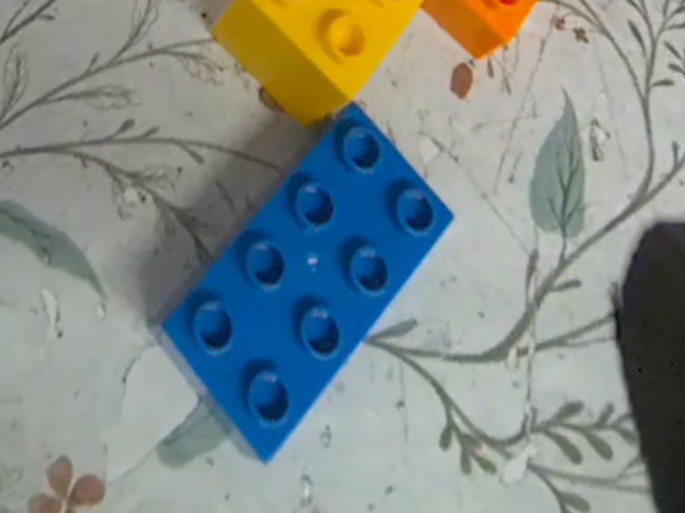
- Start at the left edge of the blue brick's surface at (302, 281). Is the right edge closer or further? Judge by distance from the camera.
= further
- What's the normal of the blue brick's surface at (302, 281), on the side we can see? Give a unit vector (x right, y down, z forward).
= (0.25, -0.08, -0.97)
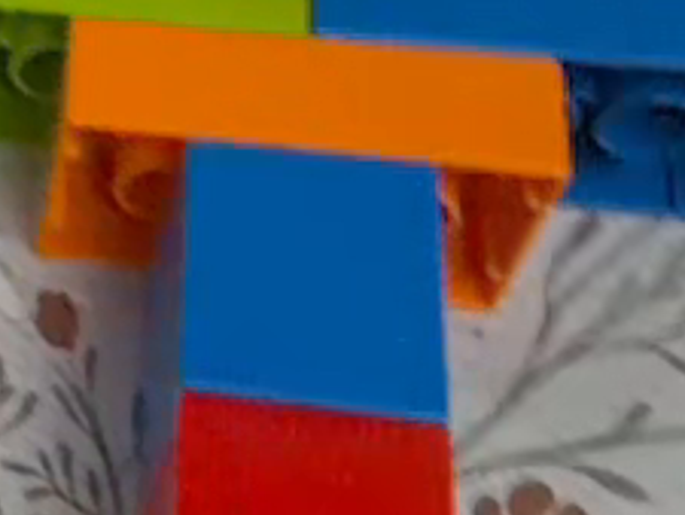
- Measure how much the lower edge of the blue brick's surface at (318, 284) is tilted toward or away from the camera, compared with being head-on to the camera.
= toward the camera by 34 degrees
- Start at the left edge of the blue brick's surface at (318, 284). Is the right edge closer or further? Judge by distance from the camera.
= further
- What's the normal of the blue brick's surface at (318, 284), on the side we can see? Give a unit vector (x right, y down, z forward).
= (0.22, -0.56, -0.80)
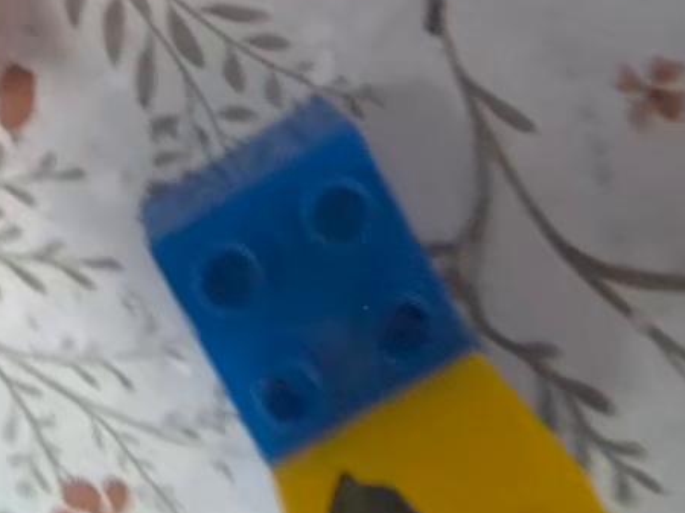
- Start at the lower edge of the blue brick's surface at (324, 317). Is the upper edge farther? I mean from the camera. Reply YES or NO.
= NO
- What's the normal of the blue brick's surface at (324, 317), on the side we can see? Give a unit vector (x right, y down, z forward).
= (0.23, 0.31, -0.92)
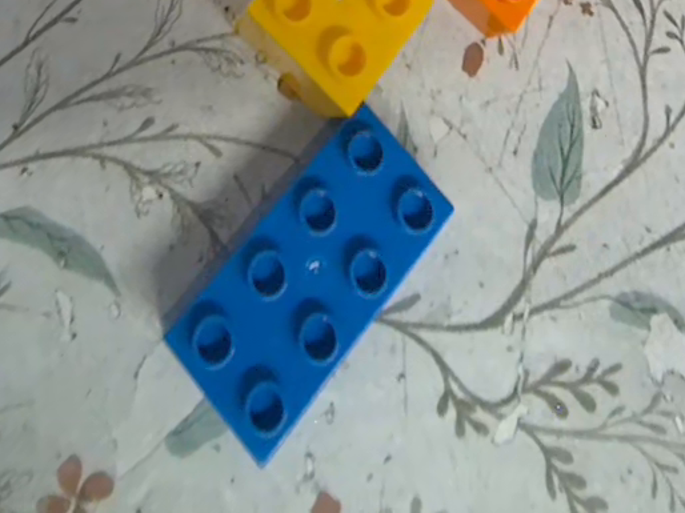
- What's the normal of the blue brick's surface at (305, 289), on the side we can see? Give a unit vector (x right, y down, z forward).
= (0.15, 0.10, -0.98)
